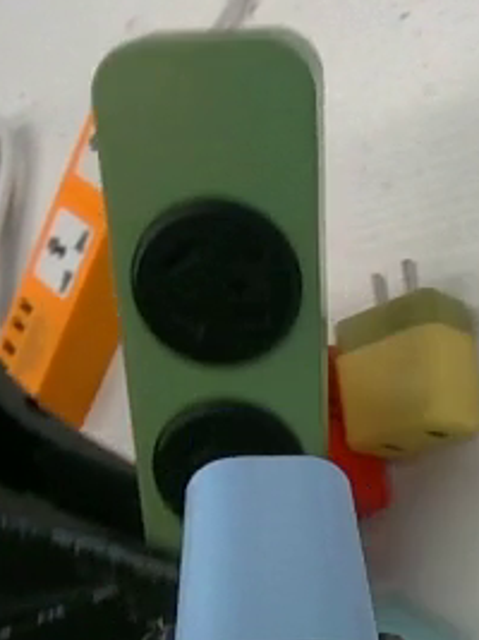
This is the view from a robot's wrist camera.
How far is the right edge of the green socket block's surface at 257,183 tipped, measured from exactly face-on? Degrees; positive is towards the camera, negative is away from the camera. 5
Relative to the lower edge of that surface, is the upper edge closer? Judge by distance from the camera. Yep.
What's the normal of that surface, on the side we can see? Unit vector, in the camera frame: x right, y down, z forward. x=-0.11, y=0.29, z=-0.95
